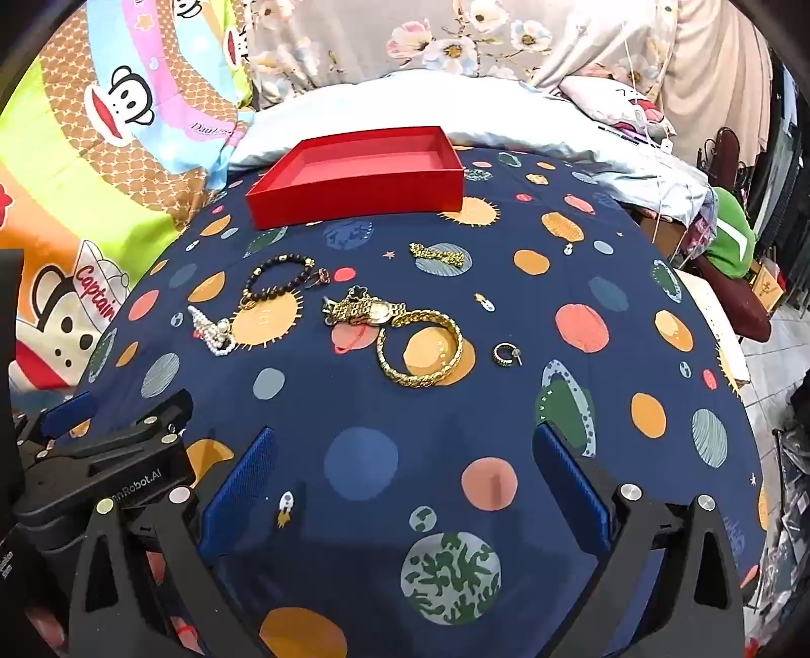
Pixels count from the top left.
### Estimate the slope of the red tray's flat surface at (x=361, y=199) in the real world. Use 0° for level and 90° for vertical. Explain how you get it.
Normal (right, down, forward): x=0.02, y=0.77, z=-0.64
Up: x=-0.05, y=-0.65, z=-0.76
Result: 89°

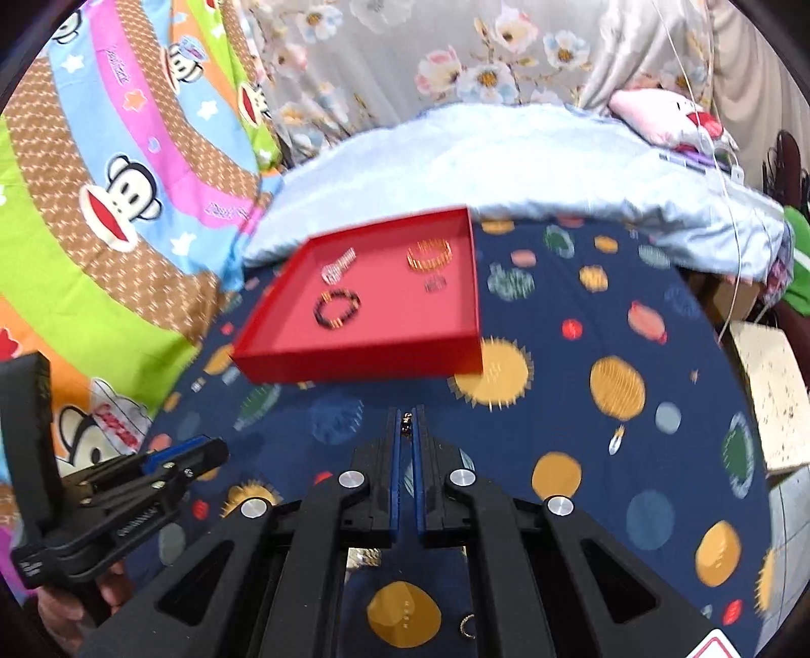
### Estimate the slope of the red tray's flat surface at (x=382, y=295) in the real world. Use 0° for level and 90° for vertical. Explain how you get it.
Normal (right, down, forward): x=-0.25, y=-0.69, z=-0.68
Up: x=-0.25, y=-0.70, z=-0.67
Result: 1°

